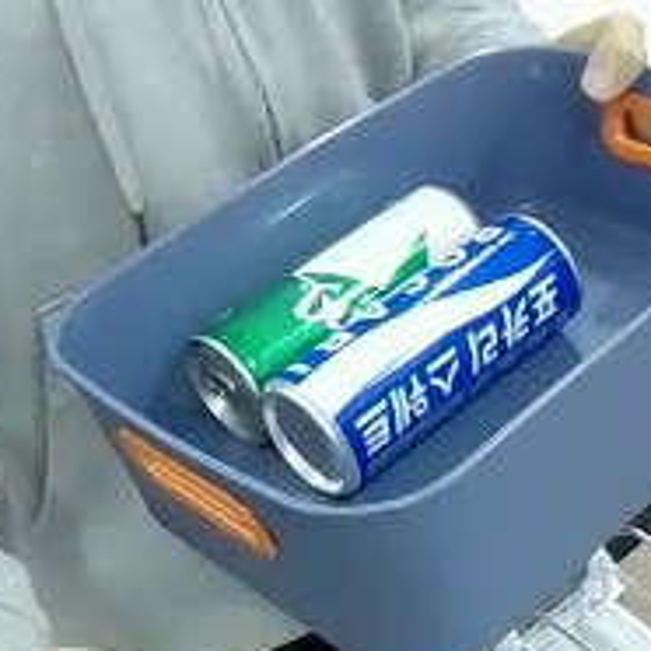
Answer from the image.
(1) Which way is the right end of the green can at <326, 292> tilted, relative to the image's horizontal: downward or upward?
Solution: Up
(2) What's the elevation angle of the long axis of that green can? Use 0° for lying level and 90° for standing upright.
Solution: 0 deg
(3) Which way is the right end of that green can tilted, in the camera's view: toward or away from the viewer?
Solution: Away
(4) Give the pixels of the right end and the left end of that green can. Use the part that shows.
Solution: <462, 196> and <193, 391>
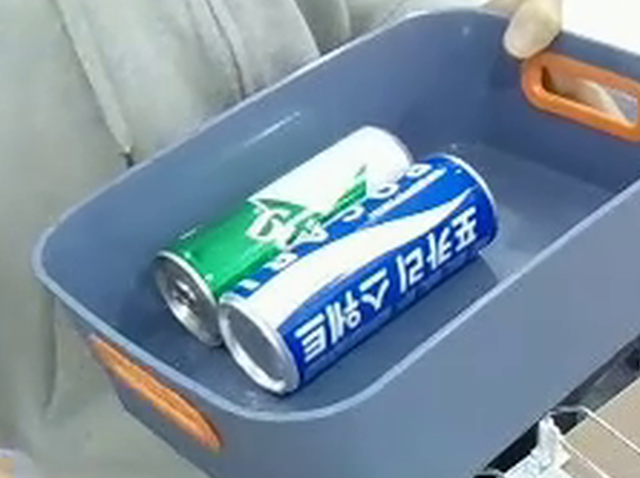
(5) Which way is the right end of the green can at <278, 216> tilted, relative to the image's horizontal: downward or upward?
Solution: Up
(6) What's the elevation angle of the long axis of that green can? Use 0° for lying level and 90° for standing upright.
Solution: 1 deg
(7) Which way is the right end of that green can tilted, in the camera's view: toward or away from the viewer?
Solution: Away
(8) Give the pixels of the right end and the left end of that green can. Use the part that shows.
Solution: <398, 138> and <160, 298>
